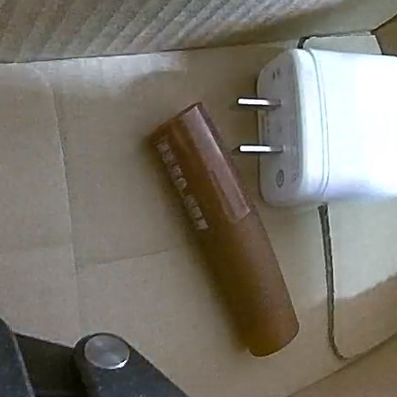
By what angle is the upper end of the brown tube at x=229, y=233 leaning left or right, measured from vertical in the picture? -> Left by 21°
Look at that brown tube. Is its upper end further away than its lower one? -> No
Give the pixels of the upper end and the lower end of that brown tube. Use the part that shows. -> x=176, y=114 and x=270, y=355
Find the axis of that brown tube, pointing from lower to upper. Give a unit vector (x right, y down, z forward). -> x=-0.44, y=-0.88, z=-0.19
